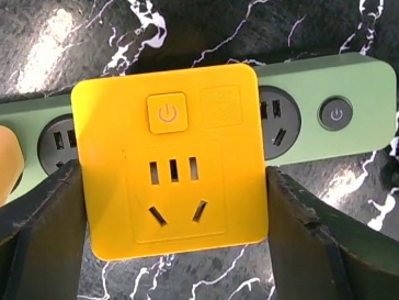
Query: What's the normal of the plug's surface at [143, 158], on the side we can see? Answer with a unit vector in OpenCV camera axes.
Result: [0.10, 0.20, -0.98]
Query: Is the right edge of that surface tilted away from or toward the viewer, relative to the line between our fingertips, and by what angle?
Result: 4 degrees away
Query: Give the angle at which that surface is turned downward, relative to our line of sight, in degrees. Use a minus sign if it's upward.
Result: 13
